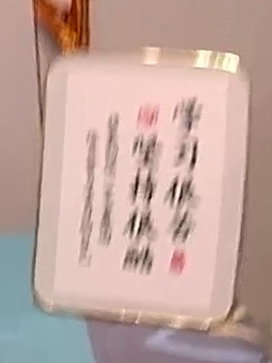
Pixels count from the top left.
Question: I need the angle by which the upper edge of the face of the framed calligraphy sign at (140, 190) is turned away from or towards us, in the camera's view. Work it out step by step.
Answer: Normal (right, down, forward): [-0.07, -0.01, -1.00]
Result: 0 degrees

